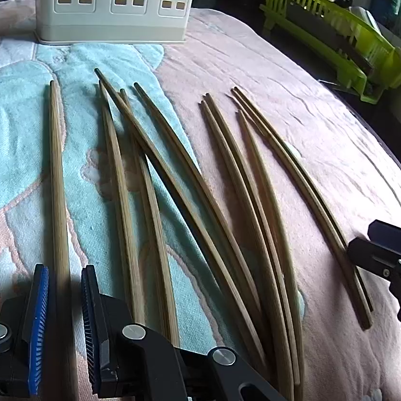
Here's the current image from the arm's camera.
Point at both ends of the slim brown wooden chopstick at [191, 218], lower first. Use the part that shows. [265, 377] and [94, 69]
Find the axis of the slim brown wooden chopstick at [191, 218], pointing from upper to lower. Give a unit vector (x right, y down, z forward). (0.50, 0.78, -0.39)
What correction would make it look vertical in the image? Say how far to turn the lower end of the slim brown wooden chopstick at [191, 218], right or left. Turn it left by 29 degrees
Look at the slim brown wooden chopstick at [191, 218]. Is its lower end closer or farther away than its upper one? Closer
